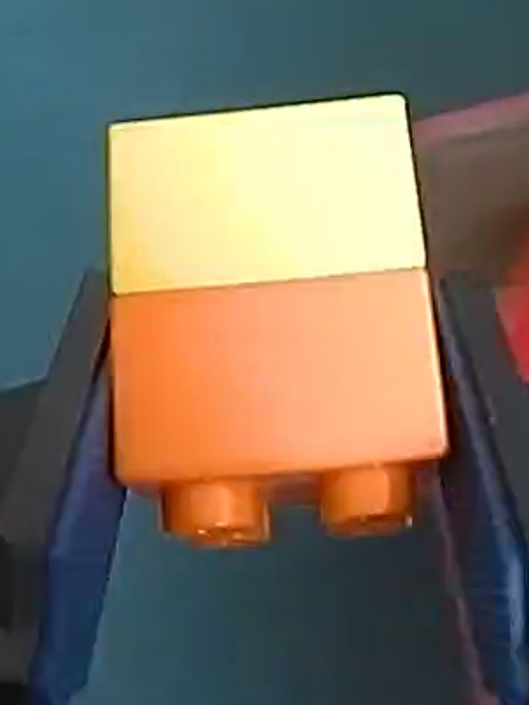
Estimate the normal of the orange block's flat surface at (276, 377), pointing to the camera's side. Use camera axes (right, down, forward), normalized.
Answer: x=-0.07, y=-0.18, z=-0.98
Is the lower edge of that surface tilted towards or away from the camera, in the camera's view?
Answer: towards the camera
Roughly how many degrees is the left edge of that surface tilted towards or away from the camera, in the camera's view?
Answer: 4° away from the camera
